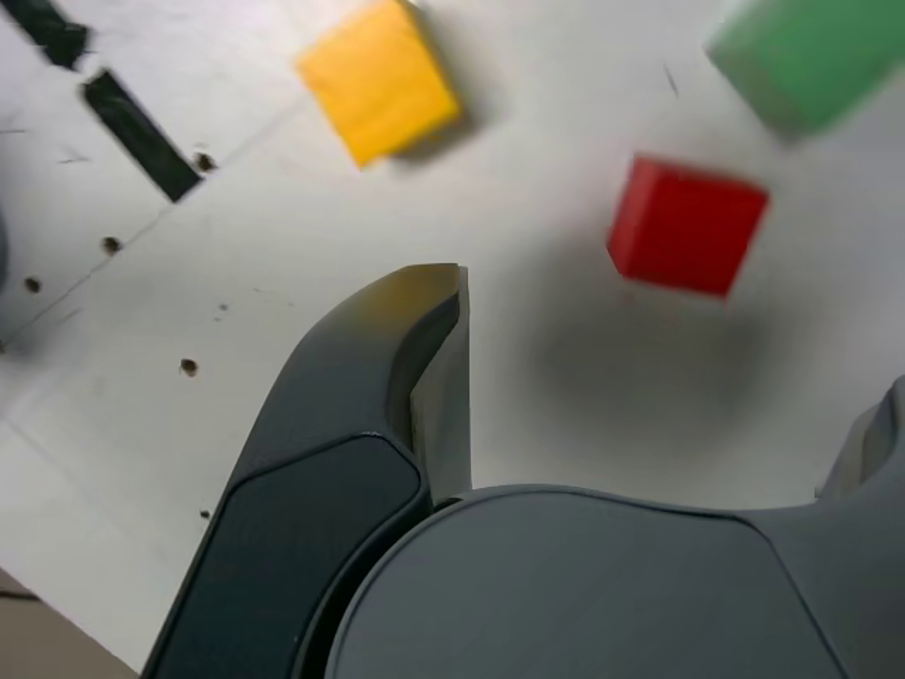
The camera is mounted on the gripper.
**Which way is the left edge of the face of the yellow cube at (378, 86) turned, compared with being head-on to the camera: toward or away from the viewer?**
away

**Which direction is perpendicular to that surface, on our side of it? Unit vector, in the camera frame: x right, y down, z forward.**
[-0.07, 0.40, -0.91]

